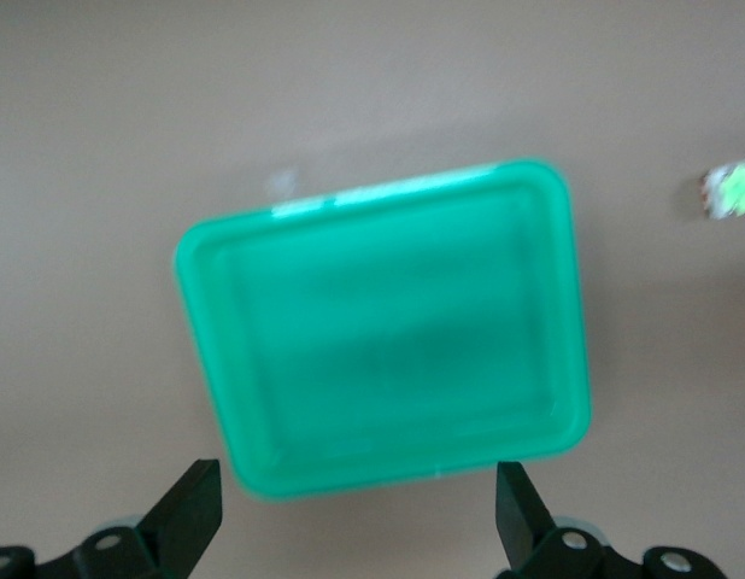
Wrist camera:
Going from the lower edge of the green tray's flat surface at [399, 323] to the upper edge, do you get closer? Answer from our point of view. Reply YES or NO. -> YES
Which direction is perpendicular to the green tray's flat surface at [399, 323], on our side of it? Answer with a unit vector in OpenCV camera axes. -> x=-0.05, y=0.23, z=-0.97
